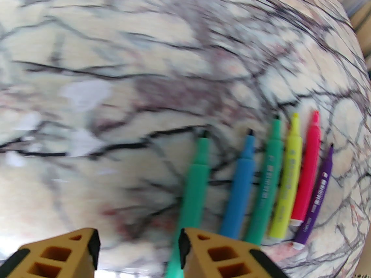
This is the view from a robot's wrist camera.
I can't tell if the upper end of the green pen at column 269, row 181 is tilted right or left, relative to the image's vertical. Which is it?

right

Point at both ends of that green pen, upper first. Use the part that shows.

column 278, row 115 and column 252, row 244

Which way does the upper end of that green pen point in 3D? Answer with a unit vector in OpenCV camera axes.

x=0.23, y=-0.95, z=0.23

